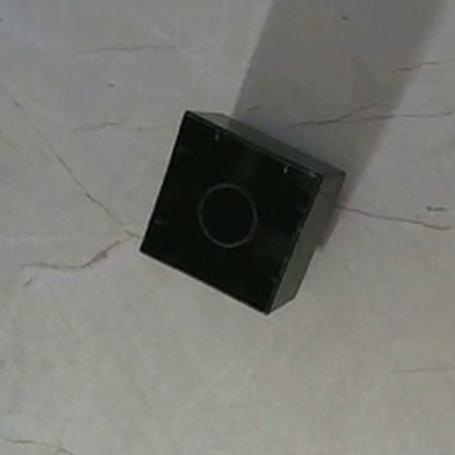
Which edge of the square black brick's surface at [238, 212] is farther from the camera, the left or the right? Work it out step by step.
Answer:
Normal (right, down, forward): [-0.40, 0.10, -0.91]
Result: the left edge
